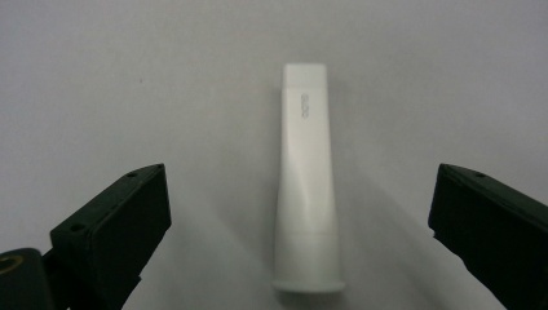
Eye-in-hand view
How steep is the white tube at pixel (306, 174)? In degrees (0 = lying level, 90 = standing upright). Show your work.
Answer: Ends: upper (306, 63); lower (306, 292)
Axis, lower to upper (right, down, forward): [0.03, -0.97, 0.26]
Up: [-0.02, -0.29, -0.96]
Result: 2°
